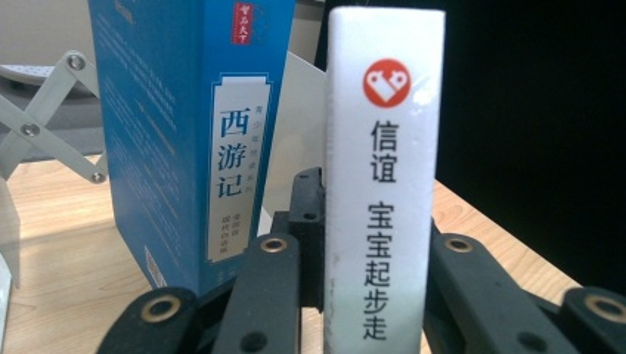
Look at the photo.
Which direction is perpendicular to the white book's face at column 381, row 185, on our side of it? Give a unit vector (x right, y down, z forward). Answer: x=-0.04, y=0.21, z=-0.98
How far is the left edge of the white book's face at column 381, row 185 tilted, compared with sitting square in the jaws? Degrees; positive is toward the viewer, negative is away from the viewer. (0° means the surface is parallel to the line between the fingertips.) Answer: -2
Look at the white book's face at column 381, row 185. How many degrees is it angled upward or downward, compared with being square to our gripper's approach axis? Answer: Upward by 6 degrees.
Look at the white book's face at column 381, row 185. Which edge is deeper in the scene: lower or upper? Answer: The lower edge.
